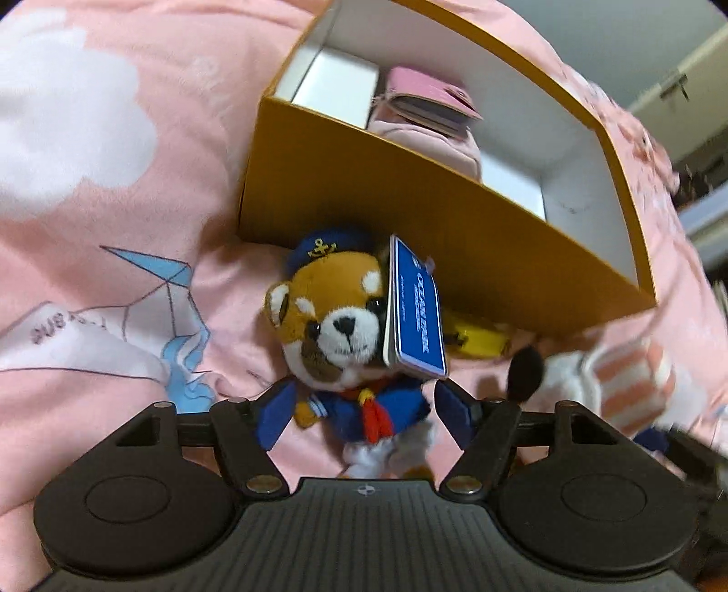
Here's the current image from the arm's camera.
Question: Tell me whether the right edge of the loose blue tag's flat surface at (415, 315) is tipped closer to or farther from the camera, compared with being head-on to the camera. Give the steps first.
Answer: Normal (right, down, forward): x=0.75, y=-0.35, z=-0.56
Result: farther from the camera

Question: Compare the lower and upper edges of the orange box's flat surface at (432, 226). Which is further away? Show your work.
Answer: Normal (right, down, forward): x=-0.14, y=0.90, z=-0.41
Result: the lower edge

